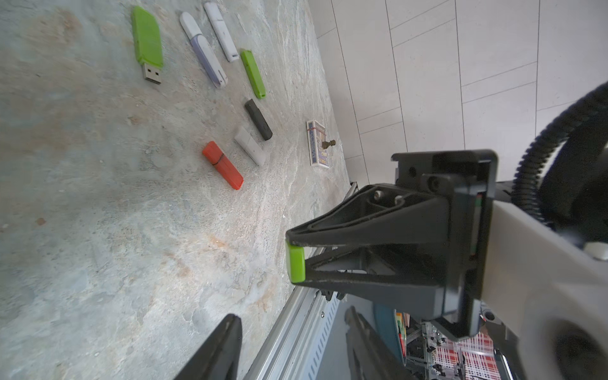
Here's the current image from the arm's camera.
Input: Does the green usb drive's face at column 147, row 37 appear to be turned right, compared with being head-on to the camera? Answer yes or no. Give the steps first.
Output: Normal (right, down, forward): [0.90, -0.13, -0.42]
Result: yes
